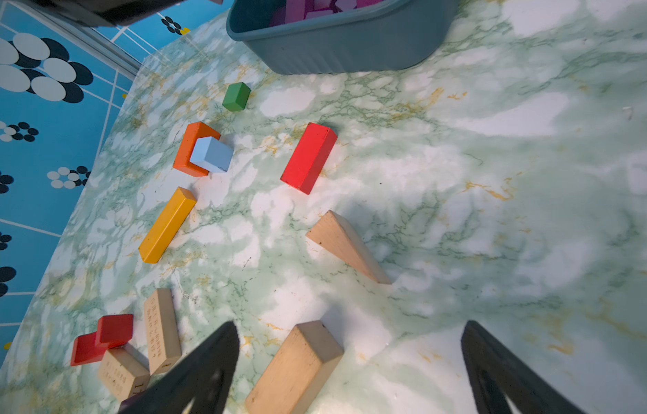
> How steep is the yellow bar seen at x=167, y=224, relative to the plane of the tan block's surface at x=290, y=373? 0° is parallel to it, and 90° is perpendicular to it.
2 degrees
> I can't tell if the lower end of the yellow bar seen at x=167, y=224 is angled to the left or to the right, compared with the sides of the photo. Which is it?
To the left
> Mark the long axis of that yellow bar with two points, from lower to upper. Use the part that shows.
x=143, y=262 and x=189, y=190
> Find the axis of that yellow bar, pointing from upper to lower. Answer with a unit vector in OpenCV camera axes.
[-0.55, 0.83, 0.05]
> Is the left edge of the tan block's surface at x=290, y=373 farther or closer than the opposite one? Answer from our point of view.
Farther
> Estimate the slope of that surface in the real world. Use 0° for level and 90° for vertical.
1 degree
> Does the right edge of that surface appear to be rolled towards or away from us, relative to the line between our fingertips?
Towards us
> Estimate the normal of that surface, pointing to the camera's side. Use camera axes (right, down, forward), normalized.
[-0.48, -0.32, -0.82]
